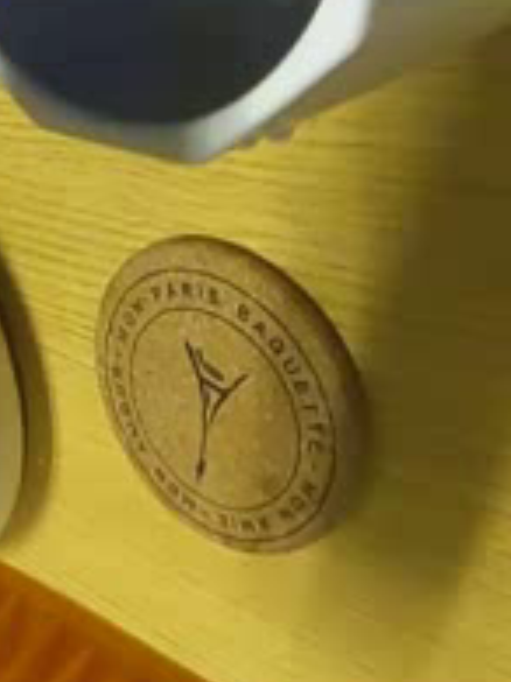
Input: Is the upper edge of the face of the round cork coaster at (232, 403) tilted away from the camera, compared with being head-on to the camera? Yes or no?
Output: No
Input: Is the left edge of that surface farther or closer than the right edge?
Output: Farther
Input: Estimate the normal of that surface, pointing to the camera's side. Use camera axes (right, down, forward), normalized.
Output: x=-0.68, y=0.34, z=-0.64
